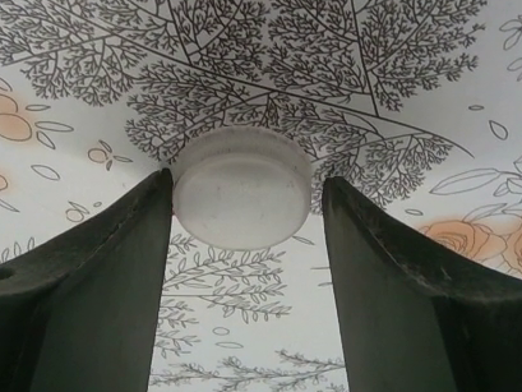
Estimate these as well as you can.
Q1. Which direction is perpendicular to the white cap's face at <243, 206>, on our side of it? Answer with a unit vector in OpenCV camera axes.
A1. (-0.02, 0.62, -0.78)

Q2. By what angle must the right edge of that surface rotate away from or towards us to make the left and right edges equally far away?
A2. Turn it 4 deg away from us

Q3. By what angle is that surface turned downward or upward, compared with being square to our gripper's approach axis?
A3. 20 deg upward

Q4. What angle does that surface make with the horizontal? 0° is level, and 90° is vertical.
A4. 8 deg

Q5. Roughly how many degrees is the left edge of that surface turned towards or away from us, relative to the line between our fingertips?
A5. 2 deg away from us

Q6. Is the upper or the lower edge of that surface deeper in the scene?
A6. The lower edge

